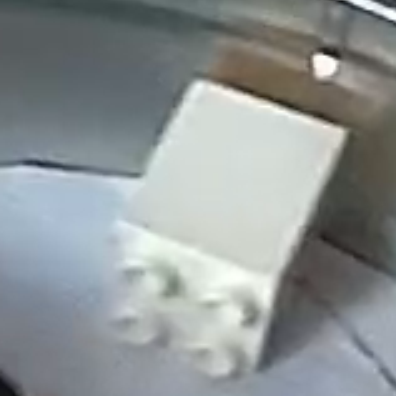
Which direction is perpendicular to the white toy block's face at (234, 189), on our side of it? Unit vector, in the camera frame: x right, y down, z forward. [0.07, -0.59, -0.81]
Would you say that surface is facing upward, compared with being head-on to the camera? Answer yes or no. Yes
